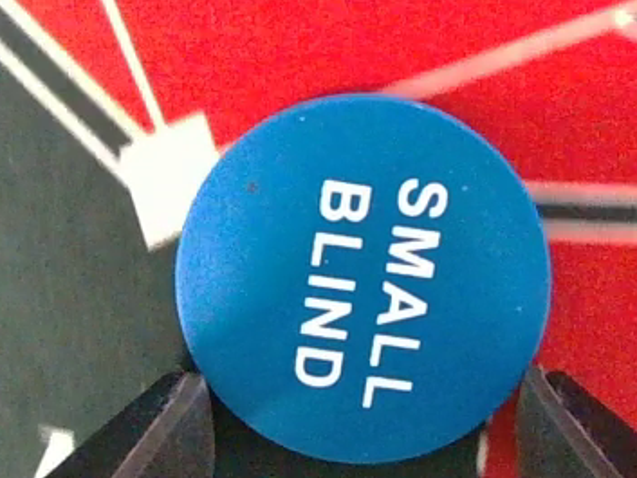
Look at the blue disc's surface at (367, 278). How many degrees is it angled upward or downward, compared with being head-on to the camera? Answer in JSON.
{"direction": "down", "degrees": 15}

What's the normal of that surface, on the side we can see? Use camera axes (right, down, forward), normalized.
[-0.04, 0.21, -0.98]

